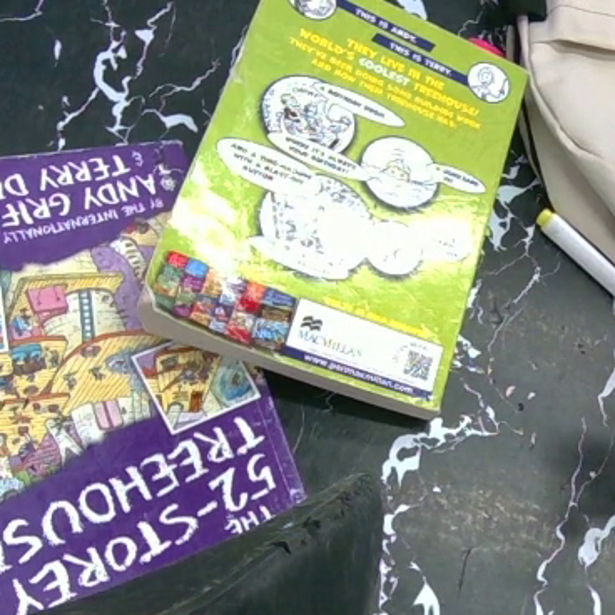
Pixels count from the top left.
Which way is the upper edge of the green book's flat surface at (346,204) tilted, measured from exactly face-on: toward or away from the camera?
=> away
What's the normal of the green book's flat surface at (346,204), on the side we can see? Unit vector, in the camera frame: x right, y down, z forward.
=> [0.12, -0.30, -0.94]
